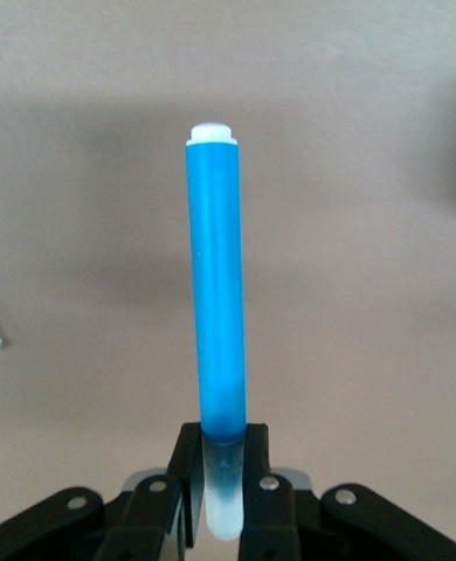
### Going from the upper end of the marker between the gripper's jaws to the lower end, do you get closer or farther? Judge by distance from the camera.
Farther.

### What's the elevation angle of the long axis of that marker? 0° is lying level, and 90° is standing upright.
10°.

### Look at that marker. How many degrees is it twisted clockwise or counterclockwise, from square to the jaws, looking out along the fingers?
0°.

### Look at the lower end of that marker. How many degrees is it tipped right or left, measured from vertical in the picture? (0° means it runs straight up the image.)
Right by 2°.

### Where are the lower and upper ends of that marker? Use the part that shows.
<228, 539> and <212, 123>

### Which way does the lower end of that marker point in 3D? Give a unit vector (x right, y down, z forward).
[0.03, 0.97, 0.23]

